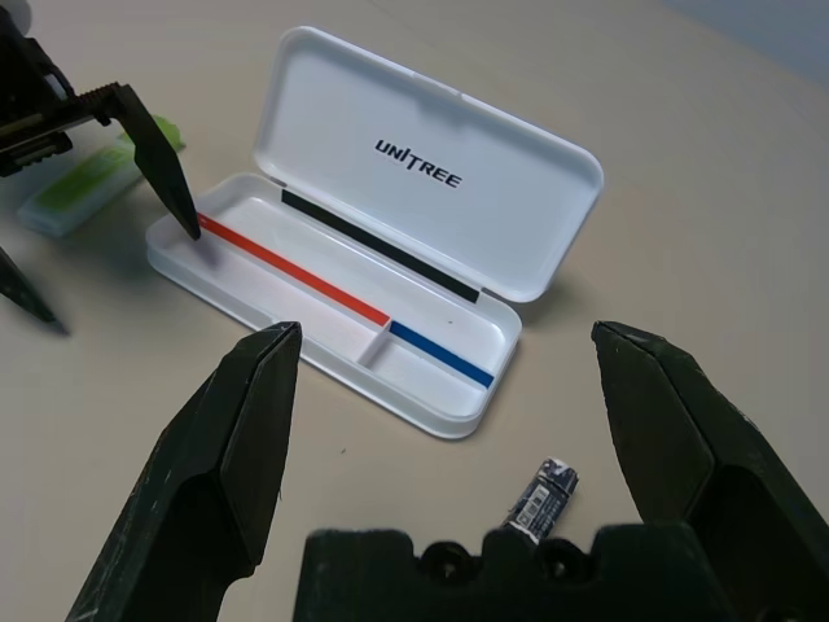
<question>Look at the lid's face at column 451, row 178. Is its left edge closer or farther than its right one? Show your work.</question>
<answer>Normal (right, down, forward): [-0.32, 0.31, -0.89]
Result: Farther</answer>
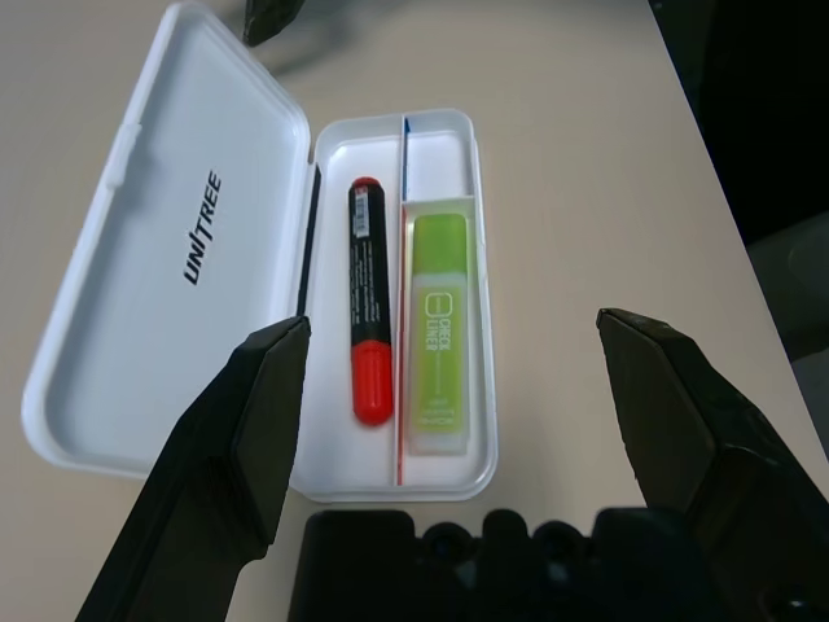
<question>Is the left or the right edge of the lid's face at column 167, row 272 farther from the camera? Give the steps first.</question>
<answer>Normal (right, down, forward): [0.89, -0.17, -0.41]
Result: Right</answer>
